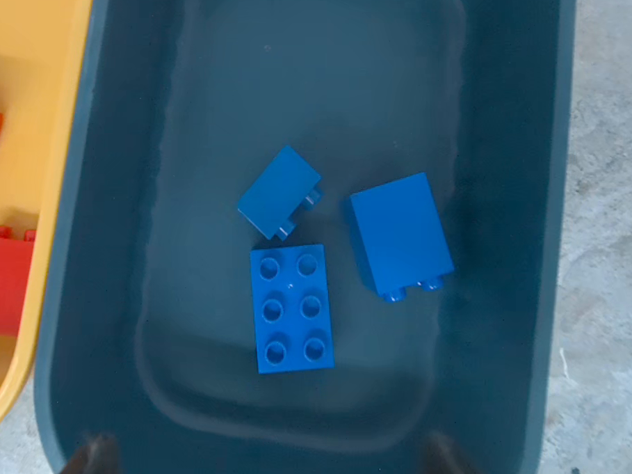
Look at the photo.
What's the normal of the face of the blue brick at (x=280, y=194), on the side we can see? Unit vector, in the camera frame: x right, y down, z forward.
x=0.05, y=0.02, z=-1.00
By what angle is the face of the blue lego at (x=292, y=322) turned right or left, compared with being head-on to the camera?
Right by 1 degree
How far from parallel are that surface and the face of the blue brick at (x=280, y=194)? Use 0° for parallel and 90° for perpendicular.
2 degrees
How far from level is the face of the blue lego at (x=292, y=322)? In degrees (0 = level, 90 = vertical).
1 degree
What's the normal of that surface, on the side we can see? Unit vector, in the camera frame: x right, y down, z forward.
x=0.07, y=0.00, z=-1.00
